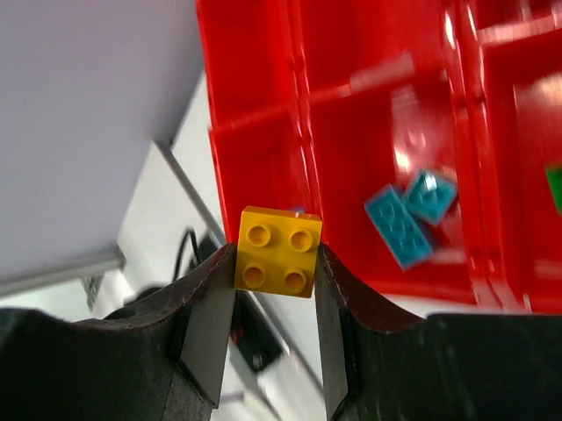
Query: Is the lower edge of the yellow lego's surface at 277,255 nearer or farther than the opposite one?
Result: Farther
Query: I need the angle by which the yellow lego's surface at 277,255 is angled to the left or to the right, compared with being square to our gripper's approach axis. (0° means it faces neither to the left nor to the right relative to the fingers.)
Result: 5° to the left
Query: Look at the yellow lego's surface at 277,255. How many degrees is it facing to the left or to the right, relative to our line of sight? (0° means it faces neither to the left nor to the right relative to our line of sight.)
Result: 6° to the left
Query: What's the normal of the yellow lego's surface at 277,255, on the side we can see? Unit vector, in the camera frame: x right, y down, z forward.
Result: [-0.10, 0.11, -0.99]
